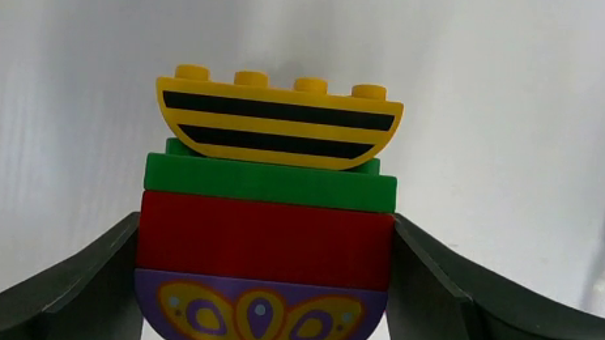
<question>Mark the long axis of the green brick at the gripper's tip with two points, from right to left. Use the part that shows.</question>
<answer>(395, 197) and (146, 167)</answer>
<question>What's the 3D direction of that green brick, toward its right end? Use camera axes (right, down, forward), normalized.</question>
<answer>(0.99, 0.12, 0.11)</answer>
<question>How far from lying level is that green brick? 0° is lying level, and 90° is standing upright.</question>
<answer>4°.</answer>
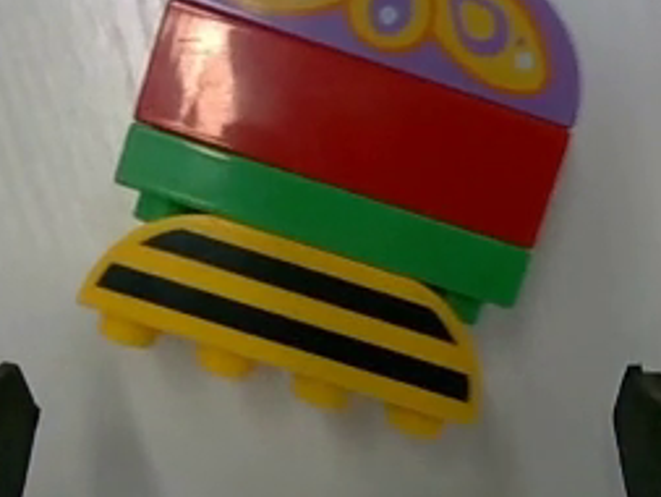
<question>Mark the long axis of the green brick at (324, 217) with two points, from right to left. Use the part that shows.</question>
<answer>(522, 282) and (123, 151)</answer>
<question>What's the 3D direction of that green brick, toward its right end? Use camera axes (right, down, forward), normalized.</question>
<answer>(0.95, 0.31, 0.03)</answer>
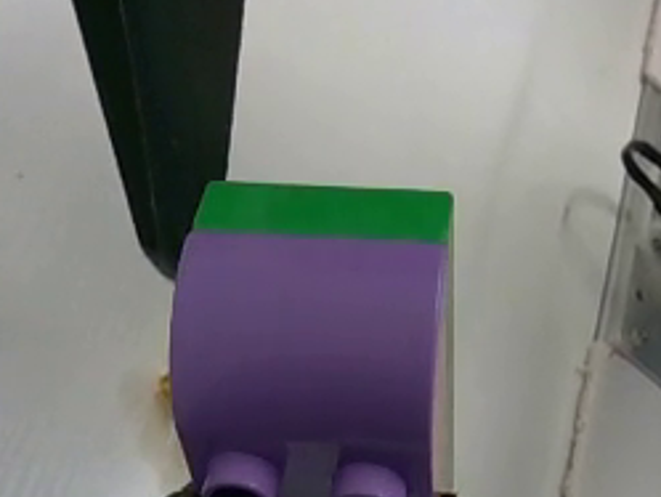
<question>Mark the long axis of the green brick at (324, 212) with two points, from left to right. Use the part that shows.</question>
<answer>(195, 204) and (451, 220)</answer>
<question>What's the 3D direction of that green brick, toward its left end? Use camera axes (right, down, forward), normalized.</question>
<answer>(-0.98, -0.06, 0.17)</answer>
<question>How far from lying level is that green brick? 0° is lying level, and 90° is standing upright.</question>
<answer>41°.</answer>
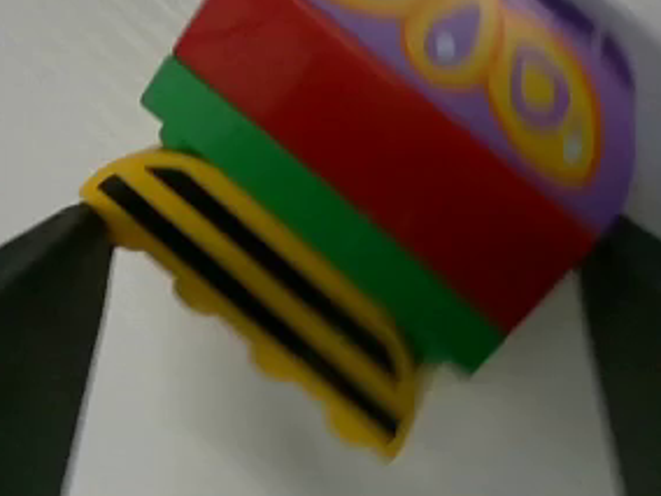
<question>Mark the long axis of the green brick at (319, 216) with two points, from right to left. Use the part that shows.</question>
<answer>(486, 358) and (154, 74)</answer>
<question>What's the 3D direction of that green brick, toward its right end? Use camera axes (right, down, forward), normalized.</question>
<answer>(0.76, 0.65, -0.11)</answer>
